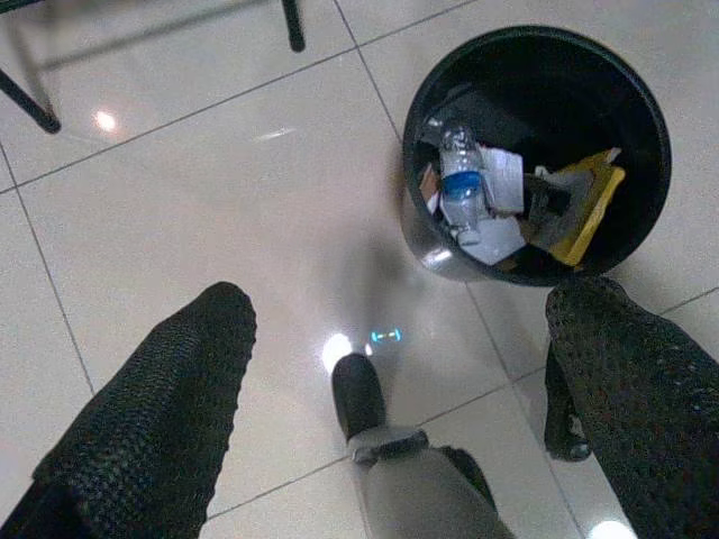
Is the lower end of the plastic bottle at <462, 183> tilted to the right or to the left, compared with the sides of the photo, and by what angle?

5 deg right.

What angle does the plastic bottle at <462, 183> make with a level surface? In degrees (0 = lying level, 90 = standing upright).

3 deg.

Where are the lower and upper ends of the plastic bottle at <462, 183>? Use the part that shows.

<467, 245> and <457, 119>

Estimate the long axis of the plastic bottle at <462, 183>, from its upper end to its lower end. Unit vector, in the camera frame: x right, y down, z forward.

x=0.08, y=1.00, z=-0.02

